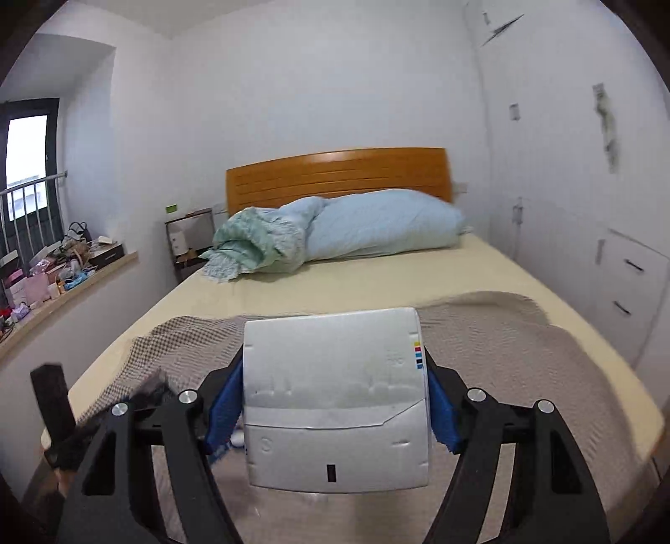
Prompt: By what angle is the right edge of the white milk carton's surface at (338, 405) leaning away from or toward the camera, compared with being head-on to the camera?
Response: toward by 6°

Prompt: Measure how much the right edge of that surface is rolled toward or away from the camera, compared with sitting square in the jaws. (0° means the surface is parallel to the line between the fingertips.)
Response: toward by 7°

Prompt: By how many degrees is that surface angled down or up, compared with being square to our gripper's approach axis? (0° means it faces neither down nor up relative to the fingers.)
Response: up by 44°

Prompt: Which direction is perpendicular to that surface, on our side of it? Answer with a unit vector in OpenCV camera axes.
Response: (-0.12, -0.50, -0.86)

